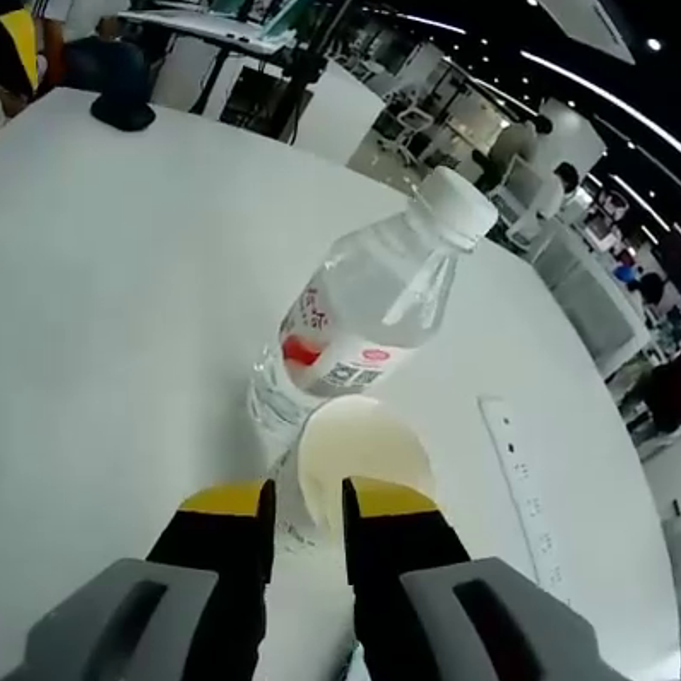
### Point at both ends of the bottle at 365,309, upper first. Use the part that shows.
475,188 and 251,426

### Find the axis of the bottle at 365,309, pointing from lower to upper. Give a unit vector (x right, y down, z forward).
[0.61, -0.63, -0.48]

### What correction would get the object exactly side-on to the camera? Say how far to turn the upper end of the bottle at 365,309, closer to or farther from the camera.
Turn it farther from the camera by 28 degrees.

